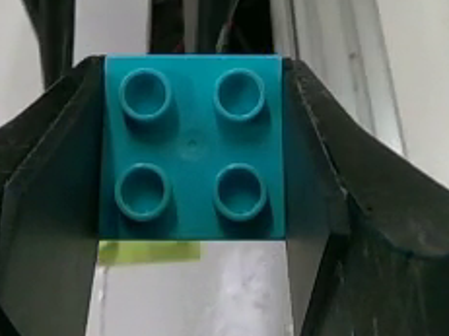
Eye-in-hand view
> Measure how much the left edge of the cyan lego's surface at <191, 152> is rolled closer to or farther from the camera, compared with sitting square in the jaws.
3 degrees farther
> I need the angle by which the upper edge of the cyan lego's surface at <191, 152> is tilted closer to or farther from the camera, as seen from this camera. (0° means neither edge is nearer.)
4 degrees farther
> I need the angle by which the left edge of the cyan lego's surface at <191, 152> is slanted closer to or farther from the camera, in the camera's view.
5 degrees farther
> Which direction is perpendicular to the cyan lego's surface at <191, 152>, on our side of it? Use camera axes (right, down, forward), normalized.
(-0.05, -0.04, -1.00)
